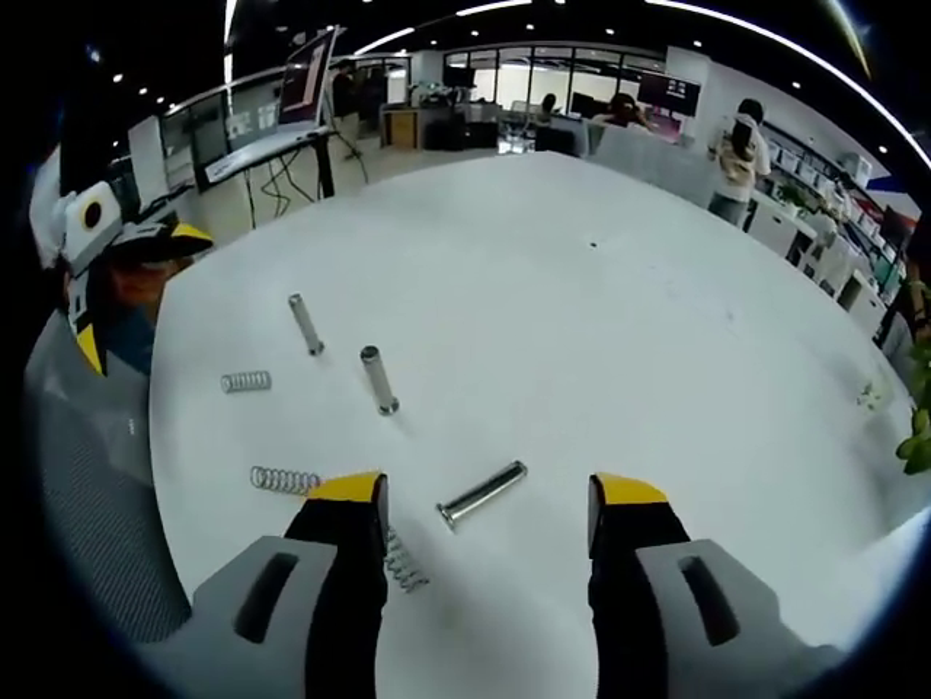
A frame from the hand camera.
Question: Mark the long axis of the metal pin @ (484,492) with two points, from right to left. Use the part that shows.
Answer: (525,465) and (442,517)

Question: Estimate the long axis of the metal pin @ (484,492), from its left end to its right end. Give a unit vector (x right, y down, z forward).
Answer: x=0.85, y=-0.42, z=0.32

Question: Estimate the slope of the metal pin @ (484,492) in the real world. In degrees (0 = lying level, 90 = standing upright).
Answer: 4 degrees

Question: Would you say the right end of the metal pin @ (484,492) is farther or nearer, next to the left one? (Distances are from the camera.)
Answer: Farther

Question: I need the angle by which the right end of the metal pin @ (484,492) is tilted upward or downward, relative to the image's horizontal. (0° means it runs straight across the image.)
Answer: Upward by 32 degrees

